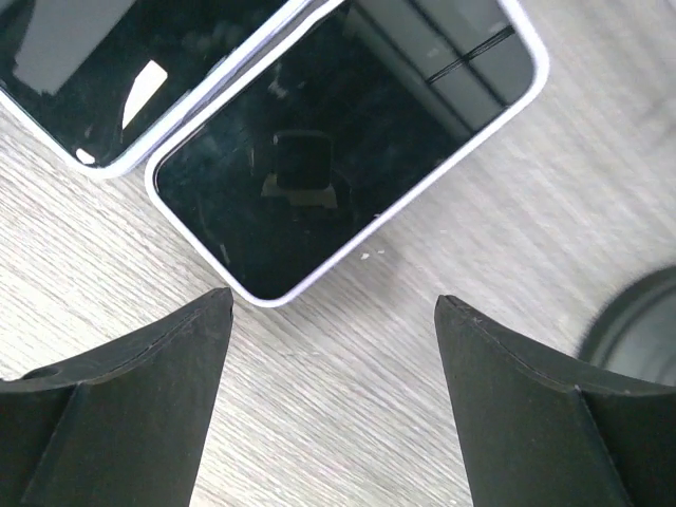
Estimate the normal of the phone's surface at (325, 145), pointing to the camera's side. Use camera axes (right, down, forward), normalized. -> (0.13, 0.23, -0.96)
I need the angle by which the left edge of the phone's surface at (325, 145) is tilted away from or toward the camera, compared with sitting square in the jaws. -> Toward by 8 degrees.
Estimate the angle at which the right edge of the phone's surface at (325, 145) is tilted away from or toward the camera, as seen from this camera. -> Away by 6 degrees.
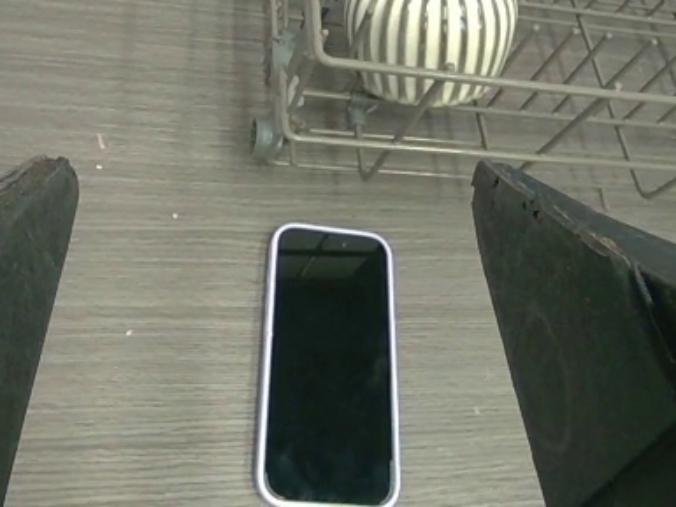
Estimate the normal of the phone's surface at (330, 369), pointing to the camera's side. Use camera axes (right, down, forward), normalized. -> (0.27, -0.31, -0.91)
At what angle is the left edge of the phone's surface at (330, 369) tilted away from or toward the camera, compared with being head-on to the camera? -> Toward by 15 degrees.
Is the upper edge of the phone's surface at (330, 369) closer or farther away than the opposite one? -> Farther away.
